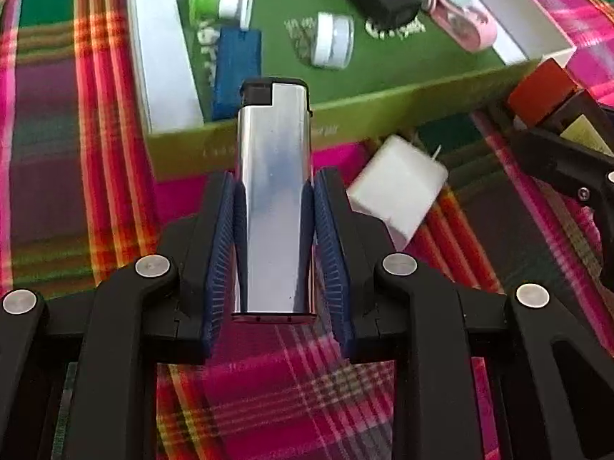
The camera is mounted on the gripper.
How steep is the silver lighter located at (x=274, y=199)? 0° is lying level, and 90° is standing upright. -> 8°
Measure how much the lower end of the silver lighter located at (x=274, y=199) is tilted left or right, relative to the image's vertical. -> left by 2°
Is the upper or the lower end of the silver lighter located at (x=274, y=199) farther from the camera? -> the upper end
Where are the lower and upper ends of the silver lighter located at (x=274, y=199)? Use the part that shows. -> (x=269, y=319) and (x=278, y=77)
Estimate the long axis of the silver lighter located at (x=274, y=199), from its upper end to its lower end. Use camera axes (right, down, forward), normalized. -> x=-0.01, y=0.97, z=-0.25
